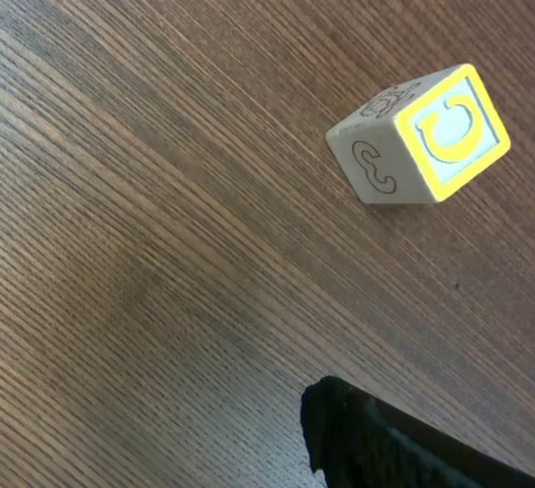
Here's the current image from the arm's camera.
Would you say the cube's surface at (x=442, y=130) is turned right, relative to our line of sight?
yes

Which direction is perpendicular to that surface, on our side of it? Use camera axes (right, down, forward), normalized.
(0.45, 0.06, -0.89)

